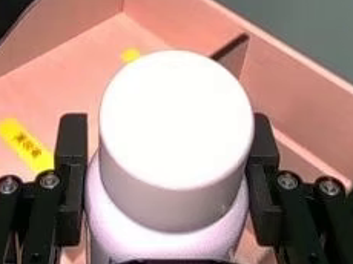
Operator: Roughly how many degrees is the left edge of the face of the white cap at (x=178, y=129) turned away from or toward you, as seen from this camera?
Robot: 5° toward me
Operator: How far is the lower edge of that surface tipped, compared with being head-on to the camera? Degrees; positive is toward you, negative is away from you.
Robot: 38
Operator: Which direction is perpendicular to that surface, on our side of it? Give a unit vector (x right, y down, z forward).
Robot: [0.07, -0.61, -0.79]
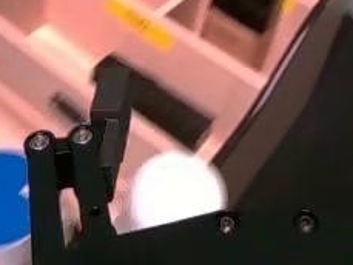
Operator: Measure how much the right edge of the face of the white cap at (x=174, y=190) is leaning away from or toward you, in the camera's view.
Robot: 8° away from me
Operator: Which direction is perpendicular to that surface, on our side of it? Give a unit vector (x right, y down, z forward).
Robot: [0.12, -0.54, -0.84]
